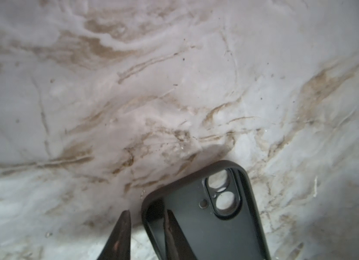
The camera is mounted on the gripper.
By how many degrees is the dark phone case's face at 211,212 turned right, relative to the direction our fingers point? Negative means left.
8
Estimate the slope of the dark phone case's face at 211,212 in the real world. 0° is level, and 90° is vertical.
1 degree.
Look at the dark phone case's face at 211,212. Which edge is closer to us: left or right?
Left.
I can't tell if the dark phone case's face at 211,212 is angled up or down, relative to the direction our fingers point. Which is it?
Up.
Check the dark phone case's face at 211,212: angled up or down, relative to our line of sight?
Down.
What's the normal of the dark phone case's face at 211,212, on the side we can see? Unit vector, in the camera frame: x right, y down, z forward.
[0.35, 0.10, -0.93]
